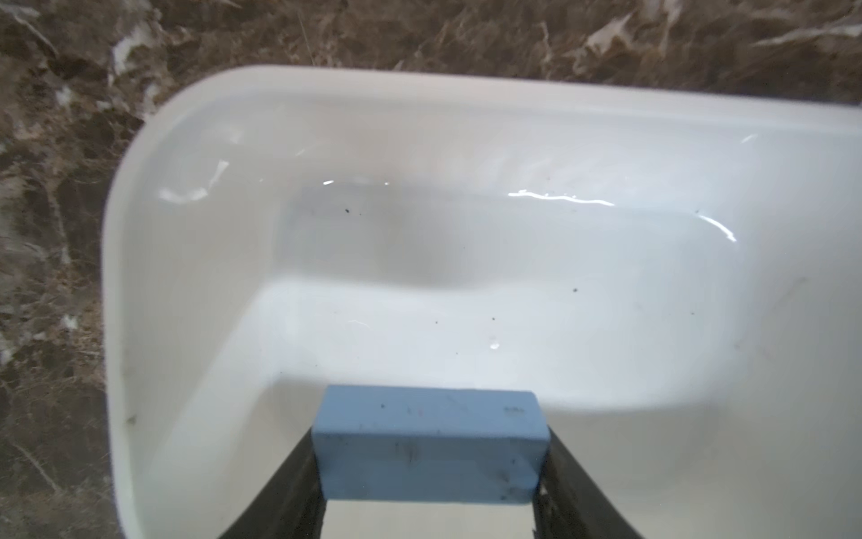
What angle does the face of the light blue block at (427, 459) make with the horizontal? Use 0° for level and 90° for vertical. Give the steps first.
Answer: Normal (right, down, forward): [0.02, 0.35, -0.94]
Up: [-0.04, 0.10, -0.99]
Result: 15°
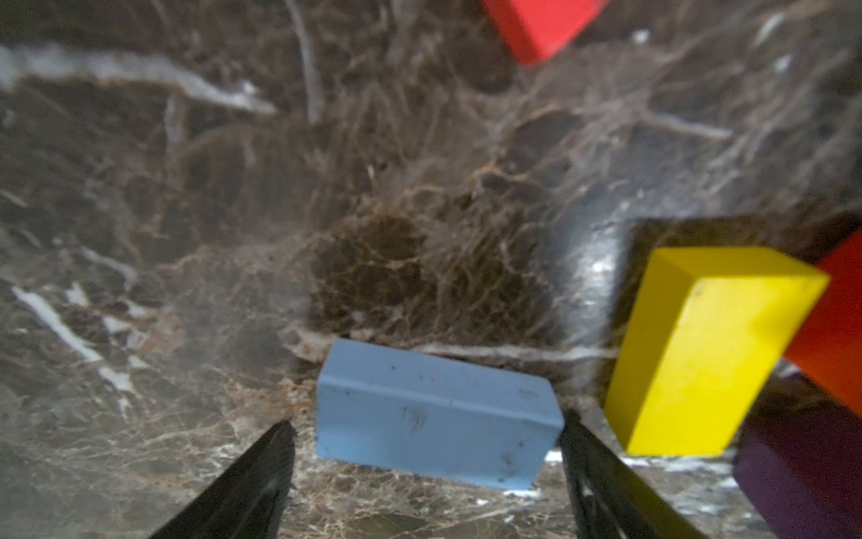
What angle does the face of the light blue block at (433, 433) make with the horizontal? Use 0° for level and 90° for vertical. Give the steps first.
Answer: Normal (right, down, forward): [-0.04, 0.44, -0.90]
Up: [-0.05, 0.47, -0.88]
Result: 2°
